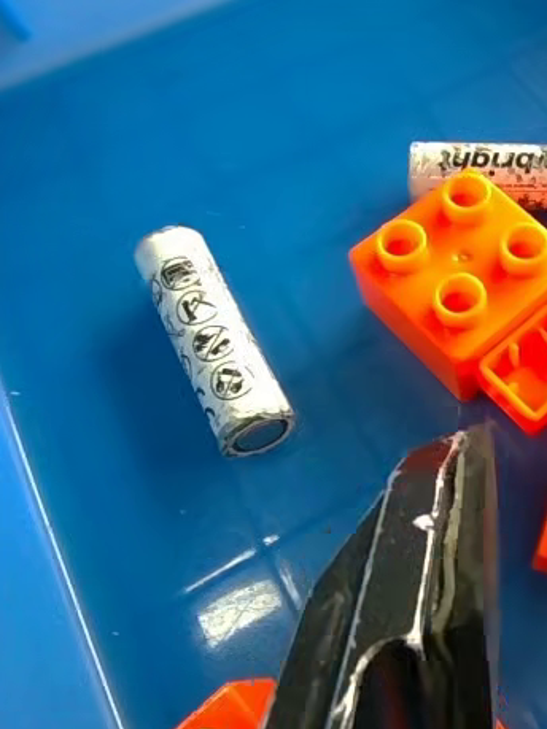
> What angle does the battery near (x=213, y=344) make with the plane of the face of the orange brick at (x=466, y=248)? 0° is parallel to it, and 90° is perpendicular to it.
2°
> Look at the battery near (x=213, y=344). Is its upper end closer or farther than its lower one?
farther
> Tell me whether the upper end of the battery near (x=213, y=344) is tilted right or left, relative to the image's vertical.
left
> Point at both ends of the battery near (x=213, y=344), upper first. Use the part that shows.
(x=162, y=229) and (x=262, y=452)
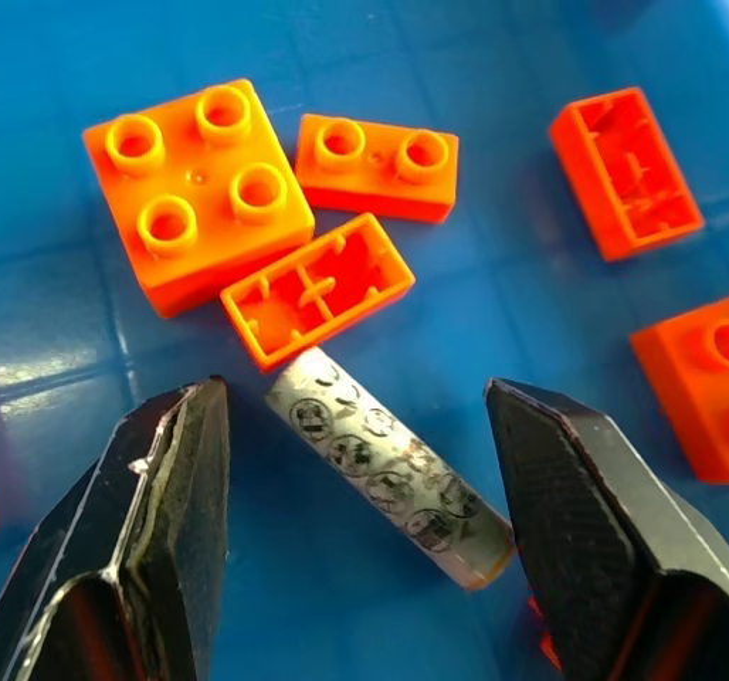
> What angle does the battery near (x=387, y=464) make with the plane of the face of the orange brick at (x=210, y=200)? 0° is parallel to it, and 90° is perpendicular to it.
1°
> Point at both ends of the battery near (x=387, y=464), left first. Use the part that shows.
(x=285, y=369) and (x=503, y=570)
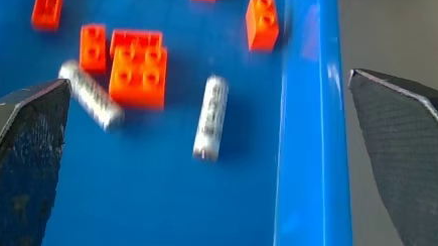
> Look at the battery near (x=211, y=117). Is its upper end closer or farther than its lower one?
farther
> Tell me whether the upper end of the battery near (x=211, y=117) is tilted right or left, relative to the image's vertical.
right
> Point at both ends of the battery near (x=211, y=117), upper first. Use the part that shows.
(x=219, y=76) and (x=204, y=159)
